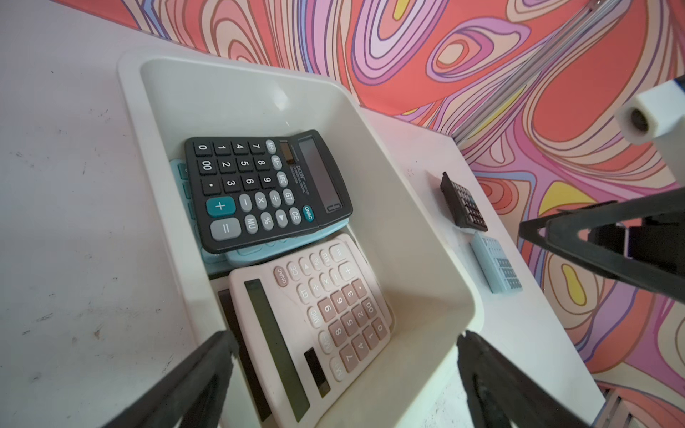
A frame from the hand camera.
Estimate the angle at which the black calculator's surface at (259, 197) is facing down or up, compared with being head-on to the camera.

33 degrees up

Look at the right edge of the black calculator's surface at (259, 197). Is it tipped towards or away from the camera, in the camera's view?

away

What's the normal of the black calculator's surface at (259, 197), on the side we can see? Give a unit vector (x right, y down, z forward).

[0.41, -0.49, -0.77]

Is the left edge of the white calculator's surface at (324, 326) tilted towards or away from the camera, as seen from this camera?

towards

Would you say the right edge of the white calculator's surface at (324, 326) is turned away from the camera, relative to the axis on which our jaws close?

yes

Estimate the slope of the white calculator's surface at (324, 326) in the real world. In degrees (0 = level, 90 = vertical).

9 degrees

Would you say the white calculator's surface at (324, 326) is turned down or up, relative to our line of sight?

up

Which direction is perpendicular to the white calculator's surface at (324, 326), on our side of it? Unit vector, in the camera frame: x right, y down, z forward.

[0.60, -0.51, -0.61]

